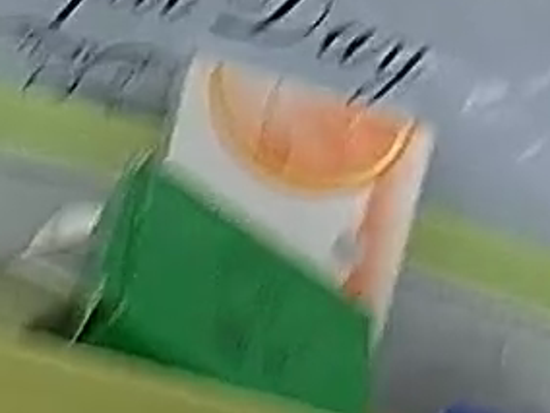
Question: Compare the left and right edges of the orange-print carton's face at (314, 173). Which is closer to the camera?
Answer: left

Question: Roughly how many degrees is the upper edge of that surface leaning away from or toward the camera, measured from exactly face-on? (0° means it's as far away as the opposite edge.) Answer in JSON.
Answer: {"direction": "away", "degrees": 1}

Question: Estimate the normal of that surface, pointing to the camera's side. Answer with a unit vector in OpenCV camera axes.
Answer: x=0.20, y=0.00, z=-0.98

